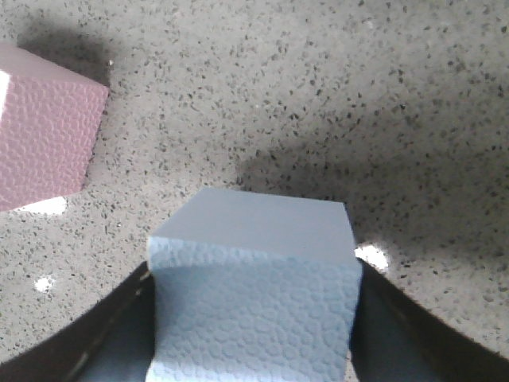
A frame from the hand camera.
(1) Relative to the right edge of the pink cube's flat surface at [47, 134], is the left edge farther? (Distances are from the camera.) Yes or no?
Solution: no
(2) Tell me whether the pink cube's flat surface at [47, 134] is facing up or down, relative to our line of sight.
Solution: down
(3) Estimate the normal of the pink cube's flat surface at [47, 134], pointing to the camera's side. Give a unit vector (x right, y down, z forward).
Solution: x=0.90, y=0.40, z=-0.16
